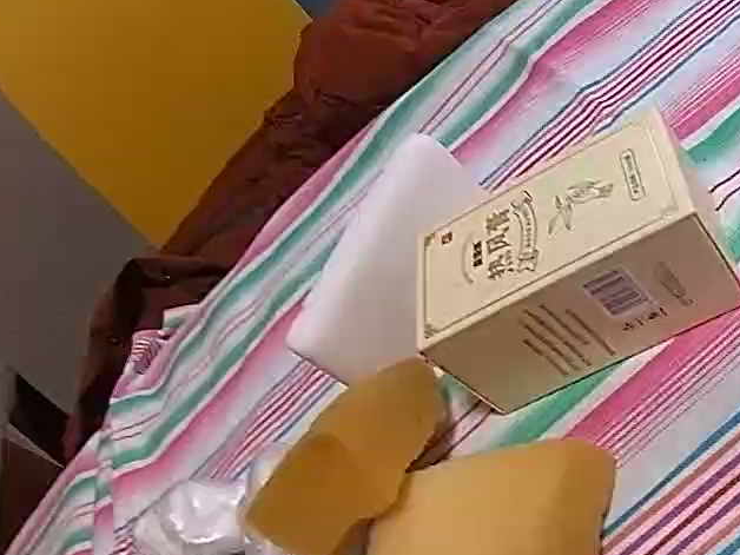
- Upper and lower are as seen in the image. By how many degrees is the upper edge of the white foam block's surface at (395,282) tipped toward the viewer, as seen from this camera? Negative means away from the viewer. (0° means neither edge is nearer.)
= 7
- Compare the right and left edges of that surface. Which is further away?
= The right edge.
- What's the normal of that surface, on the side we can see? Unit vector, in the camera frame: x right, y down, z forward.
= (0.53, 0.09, -0.84)
